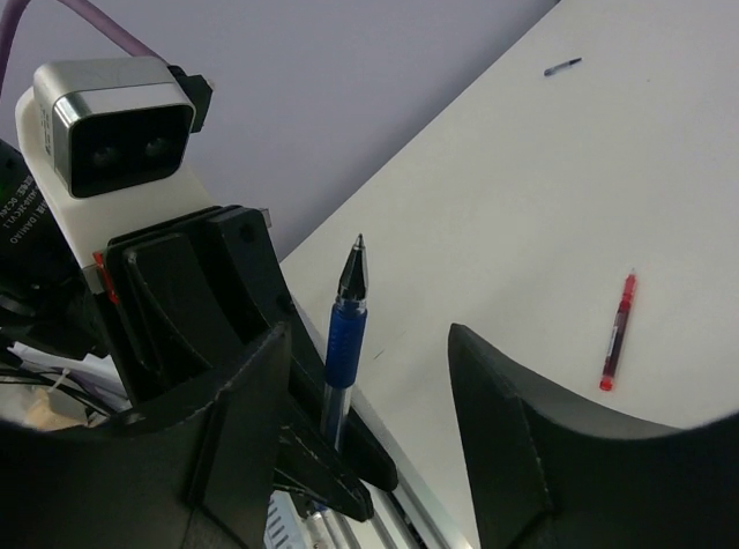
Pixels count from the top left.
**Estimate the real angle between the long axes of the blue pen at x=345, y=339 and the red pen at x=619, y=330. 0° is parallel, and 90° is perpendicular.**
59°

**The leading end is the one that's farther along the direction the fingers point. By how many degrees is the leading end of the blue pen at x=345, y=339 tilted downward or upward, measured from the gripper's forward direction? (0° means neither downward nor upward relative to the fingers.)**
75° upward

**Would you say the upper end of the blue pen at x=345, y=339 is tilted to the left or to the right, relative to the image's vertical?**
To the right

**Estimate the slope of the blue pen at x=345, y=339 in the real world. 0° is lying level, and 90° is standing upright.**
49°

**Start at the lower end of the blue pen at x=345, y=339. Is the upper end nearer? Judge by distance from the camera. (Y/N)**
Y

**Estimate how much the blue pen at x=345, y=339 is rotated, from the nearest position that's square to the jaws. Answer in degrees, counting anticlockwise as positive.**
-9

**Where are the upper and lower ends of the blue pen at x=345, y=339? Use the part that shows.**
x=361, y=235 and x=329, y=449

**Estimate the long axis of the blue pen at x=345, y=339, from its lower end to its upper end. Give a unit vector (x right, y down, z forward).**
(0.14, -0.81, -0.56)

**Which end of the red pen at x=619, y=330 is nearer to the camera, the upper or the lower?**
The lower end

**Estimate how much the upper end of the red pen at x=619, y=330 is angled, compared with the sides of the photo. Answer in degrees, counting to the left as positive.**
-14

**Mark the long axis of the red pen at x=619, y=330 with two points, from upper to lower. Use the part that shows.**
x=633, y=271 and x=604, y=390

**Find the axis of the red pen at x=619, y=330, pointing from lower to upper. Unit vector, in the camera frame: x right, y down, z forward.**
(0.43, -0.82, 0.38)

